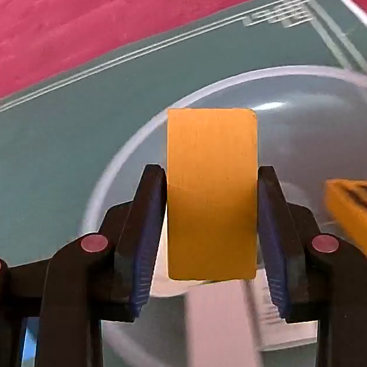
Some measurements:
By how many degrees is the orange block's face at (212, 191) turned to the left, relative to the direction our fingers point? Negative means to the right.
2

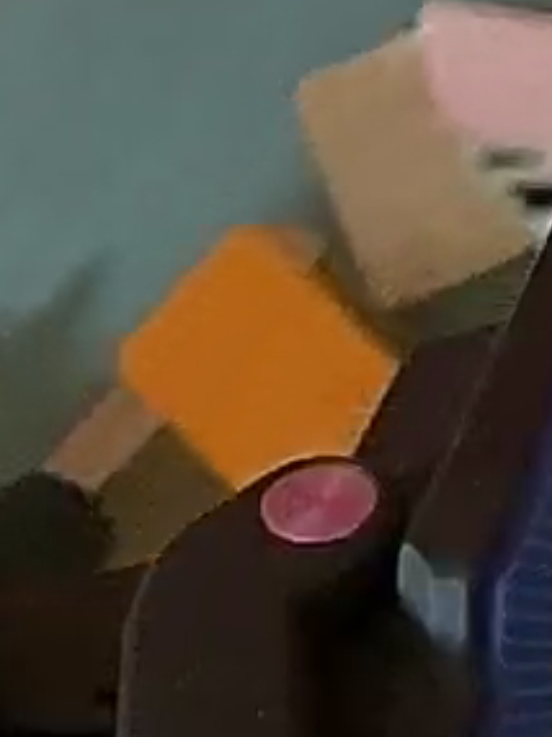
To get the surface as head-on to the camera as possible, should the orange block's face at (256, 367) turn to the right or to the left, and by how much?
turn it 12 degrees right

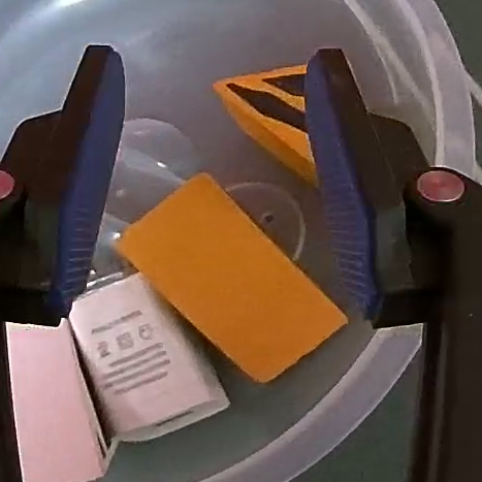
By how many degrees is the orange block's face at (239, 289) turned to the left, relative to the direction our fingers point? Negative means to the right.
1

